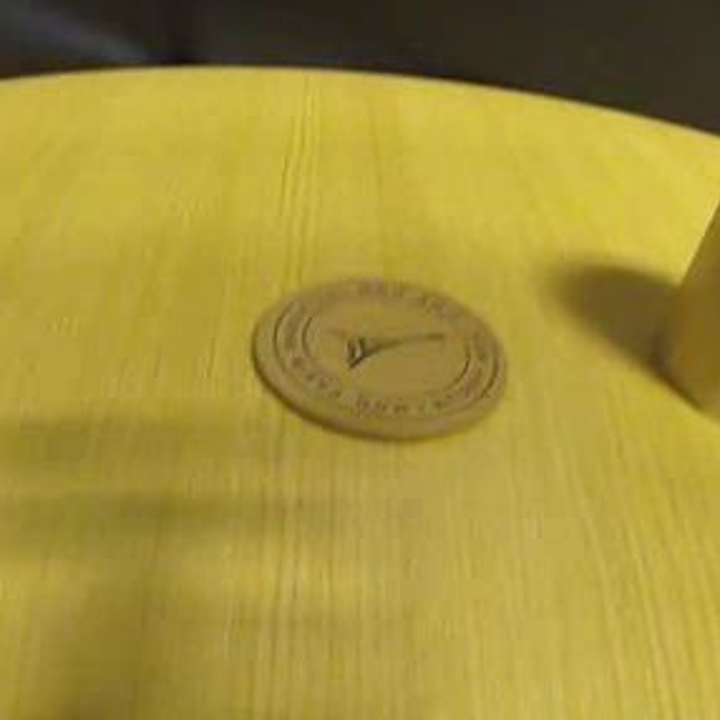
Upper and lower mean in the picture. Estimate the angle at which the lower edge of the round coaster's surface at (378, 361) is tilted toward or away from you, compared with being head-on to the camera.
Toward me by 49°
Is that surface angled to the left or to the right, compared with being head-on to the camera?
To the right
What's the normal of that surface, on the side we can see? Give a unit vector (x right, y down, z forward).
(0.12, -0.74, -0.66)
